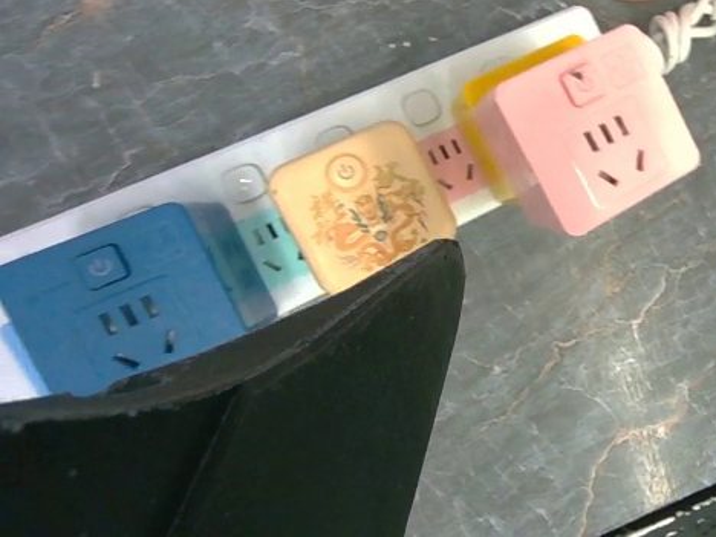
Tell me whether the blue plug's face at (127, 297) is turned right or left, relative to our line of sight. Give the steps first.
Normal (right, down, forward): (-0.07, 0.06, -1.00)
Result: left
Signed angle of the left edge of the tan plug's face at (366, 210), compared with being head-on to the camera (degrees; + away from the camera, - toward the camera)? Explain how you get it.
Normal (right, down, forward): (-0.04, 0.10, -0.99)
Result: 2
